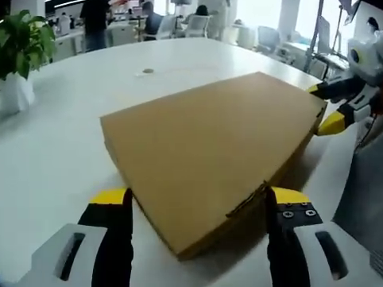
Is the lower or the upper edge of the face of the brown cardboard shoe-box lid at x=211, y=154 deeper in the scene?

upper

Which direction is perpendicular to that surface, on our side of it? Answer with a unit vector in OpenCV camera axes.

(0.04, -0.73, -0.69)

